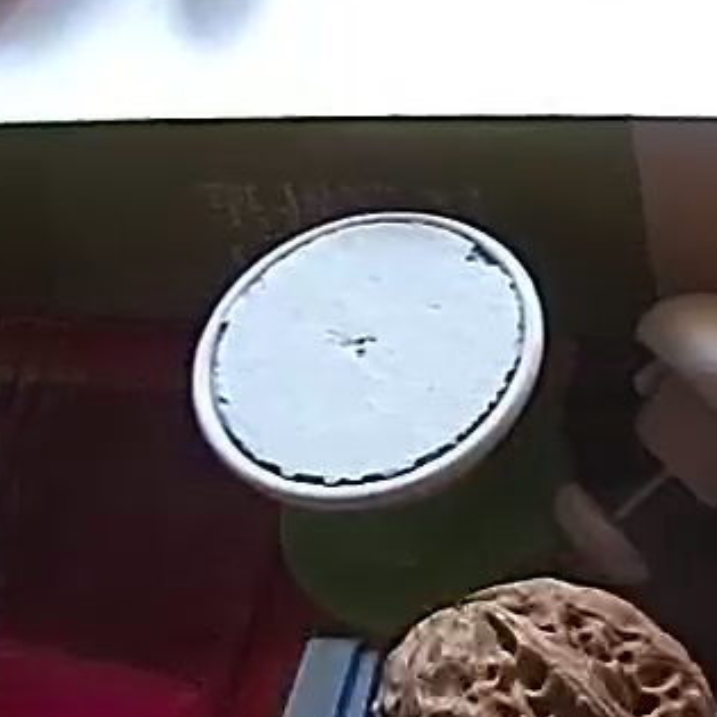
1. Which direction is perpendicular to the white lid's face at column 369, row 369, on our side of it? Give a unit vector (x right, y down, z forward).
[-0.24, -0.59, -0.77]
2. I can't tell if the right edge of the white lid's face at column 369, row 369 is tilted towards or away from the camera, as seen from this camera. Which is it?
Towards.
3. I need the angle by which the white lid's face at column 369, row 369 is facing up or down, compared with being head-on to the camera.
37 degrees up.
